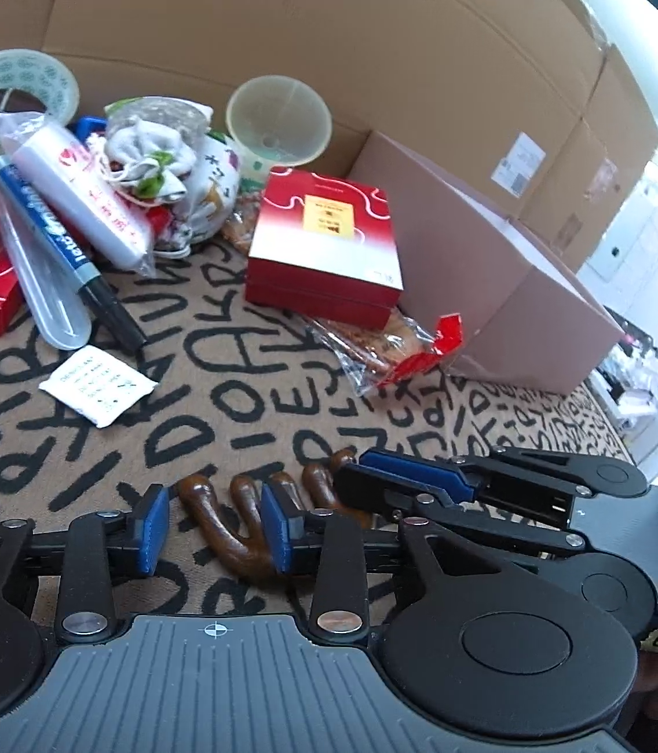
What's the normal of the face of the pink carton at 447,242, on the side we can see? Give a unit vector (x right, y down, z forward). [-0.80, -0.08, -0.59]
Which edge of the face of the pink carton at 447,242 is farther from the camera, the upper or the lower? The upper edge
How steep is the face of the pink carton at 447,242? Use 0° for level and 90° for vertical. 90 degrees
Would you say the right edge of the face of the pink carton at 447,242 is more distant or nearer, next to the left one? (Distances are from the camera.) Nearer
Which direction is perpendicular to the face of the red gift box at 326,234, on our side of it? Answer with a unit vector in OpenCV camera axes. [0.26, -0.58, -0.77]
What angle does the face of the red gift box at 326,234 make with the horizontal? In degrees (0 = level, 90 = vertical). 18 degrees
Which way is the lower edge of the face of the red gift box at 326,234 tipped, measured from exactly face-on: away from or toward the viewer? Toward the viewer
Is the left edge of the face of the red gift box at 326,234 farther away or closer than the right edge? Closer
